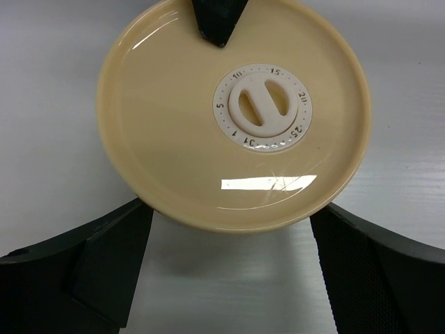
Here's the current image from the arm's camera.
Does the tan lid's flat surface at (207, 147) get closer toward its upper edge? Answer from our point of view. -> no
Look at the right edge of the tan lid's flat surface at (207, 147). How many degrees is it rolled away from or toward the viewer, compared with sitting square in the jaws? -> 4° away
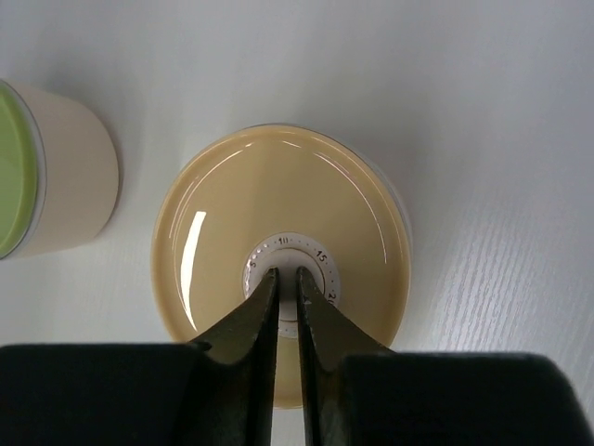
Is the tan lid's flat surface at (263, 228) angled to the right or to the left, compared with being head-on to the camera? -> left
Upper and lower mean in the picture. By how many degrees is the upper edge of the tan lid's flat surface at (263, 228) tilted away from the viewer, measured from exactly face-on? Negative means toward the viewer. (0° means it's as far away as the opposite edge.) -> -7
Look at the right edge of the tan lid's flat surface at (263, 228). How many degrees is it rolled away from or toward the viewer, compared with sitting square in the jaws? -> 14° toward
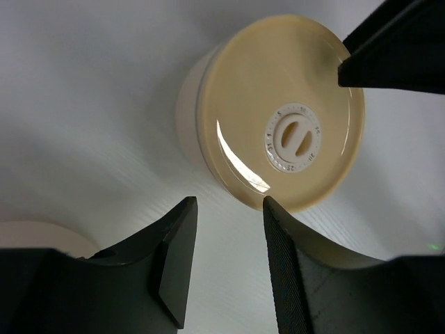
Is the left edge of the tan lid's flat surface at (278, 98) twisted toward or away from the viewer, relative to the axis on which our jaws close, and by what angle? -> 26° toward
